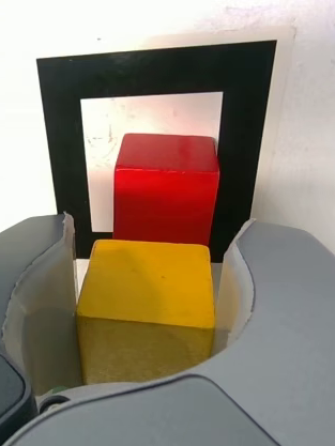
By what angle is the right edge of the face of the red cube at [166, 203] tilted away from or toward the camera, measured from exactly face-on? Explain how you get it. Normal (right, down, forward): [0.00, 0.45, -0.89]
Result: 0°
